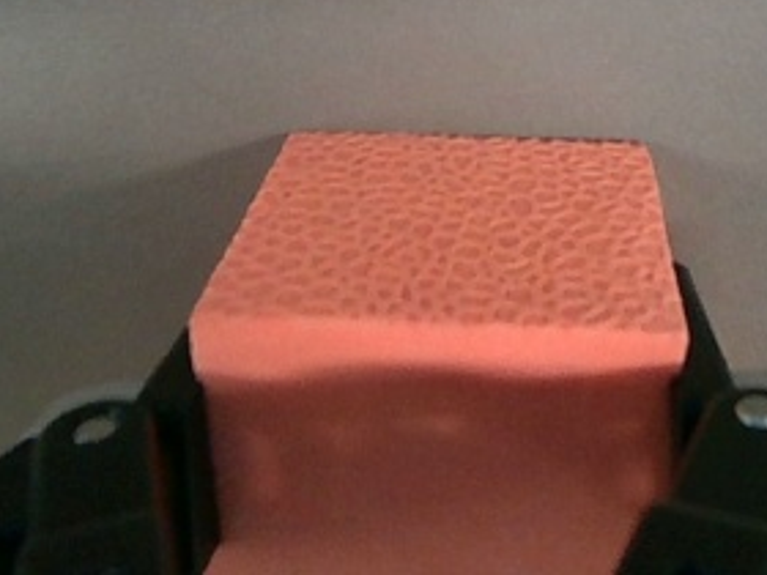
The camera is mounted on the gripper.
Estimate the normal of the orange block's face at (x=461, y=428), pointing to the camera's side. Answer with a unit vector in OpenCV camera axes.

(-0.07, 0.54, -0.84)

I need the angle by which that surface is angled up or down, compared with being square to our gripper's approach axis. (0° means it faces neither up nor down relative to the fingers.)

7 degrees down

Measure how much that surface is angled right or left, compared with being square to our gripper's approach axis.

2 degrees right

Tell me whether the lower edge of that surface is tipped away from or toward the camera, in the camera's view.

away from the camera

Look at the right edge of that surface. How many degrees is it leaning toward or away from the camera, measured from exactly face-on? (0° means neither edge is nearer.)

0 degrees

